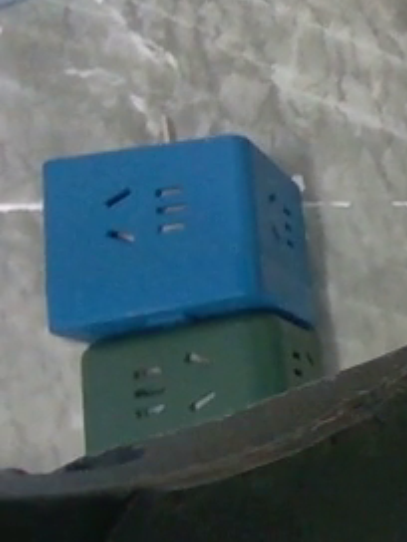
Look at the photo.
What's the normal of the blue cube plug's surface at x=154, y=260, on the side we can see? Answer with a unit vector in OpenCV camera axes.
x=-0.38, y=-0.24, z=-0.89
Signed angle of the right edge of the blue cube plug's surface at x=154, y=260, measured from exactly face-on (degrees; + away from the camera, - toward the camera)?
-25
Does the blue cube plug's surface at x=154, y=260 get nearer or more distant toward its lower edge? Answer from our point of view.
nearer
